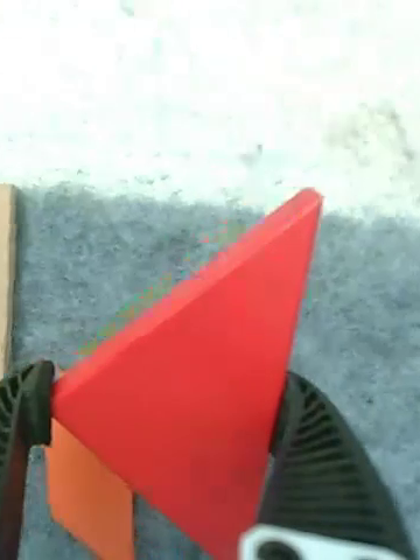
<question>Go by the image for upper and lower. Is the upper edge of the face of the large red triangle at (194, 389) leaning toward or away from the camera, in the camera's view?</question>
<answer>toward</answer>
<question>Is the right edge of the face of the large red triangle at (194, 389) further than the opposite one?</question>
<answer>yes</answer>
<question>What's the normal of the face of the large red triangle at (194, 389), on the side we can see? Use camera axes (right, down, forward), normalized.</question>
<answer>[0.18, 0.40, -0.90]</answer>
